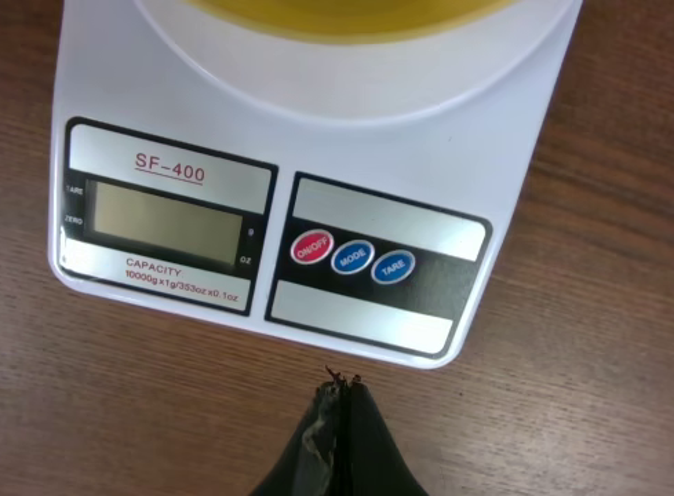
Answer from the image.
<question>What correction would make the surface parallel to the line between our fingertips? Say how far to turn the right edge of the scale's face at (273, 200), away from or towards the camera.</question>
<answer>0 deg</answer>
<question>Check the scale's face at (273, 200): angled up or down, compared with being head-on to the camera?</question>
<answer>Down</answer>
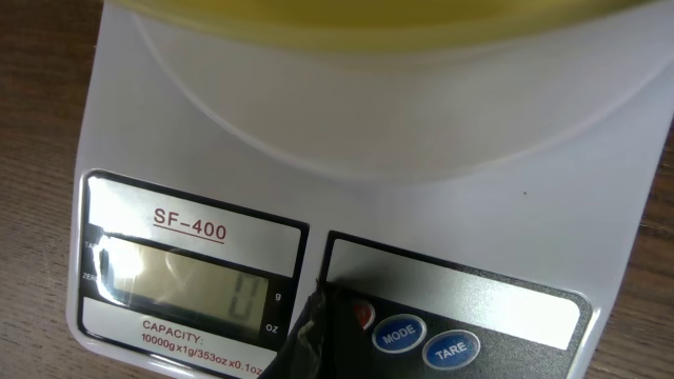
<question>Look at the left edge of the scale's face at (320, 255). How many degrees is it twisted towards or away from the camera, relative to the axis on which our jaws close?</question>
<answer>8 deg away</answer>
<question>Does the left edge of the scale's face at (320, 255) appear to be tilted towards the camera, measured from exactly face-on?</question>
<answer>No</answer>
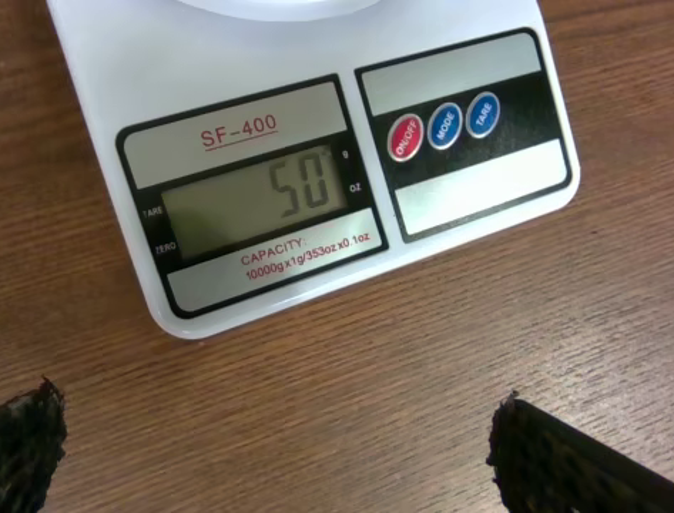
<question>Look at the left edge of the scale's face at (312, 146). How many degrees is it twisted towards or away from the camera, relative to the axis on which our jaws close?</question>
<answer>12 deg towards</answer>
